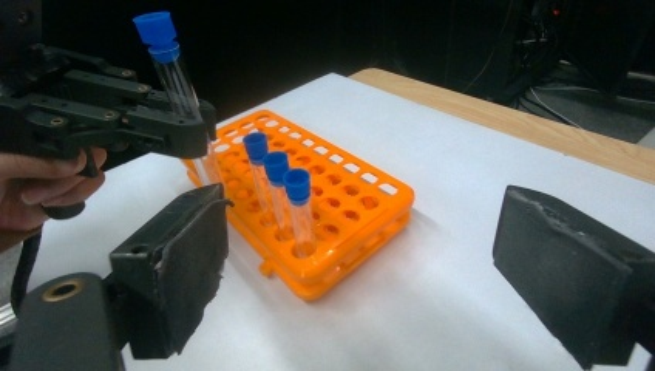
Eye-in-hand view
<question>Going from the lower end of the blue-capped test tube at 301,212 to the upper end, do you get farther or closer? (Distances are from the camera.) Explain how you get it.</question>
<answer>Ends: upper 296,168; lower 306,257
Axis, lower to upper (right, down, forward): x=-0.03, y=-0.74, z=-0.67
Result: Closer</answer>
